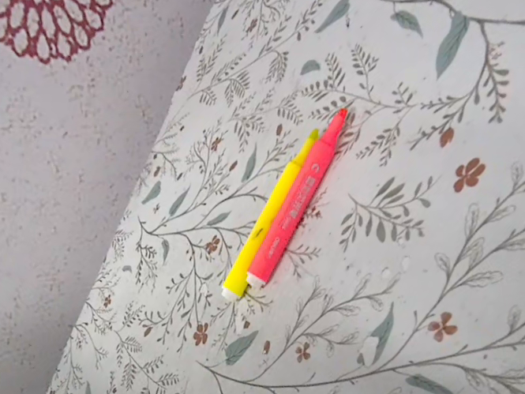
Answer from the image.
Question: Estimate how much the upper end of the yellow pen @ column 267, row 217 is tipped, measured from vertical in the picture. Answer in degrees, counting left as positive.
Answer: -28

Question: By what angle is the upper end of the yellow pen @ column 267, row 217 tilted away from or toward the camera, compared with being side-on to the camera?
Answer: 8 degrees away from the camera

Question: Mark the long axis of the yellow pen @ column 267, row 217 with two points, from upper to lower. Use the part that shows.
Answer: column 314, row 129 and column 224, row 298

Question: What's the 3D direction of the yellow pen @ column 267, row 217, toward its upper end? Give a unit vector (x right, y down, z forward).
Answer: (0.49, -0.86, 0.16)

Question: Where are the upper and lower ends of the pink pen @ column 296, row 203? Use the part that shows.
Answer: column 346, row 109 and column 253, row 287

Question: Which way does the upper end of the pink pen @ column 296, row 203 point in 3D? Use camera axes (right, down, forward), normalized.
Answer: (0.48, -0.85, 0.20)

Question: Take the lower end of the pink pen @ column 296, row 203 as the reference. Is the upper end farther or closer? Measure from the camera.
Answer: farther

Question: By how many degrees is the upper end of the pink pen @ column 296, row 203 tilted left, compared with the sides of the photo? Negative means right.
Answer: -28

